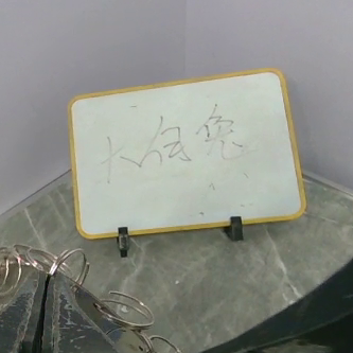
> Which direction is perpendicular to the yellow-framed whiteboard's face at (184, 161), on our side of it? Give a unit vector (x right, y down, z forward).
[0.08, -0.27, -0.96]
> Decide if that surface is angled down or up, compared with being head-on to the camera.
Up.
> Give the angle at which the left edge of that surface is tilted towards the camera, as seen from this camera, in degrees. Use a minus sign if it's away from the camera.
6
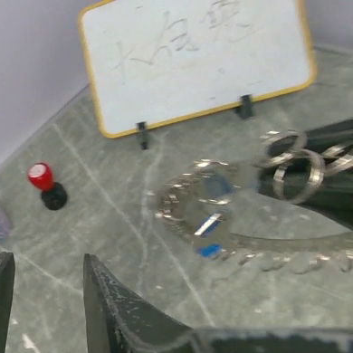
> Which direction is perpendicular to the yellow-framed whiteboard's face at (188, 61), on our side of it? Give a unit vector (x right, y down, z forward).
[0.02, -0.07, -1.00]
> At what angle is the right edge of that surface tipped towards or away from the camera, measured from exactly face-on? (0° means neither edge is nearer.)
2 deg away.
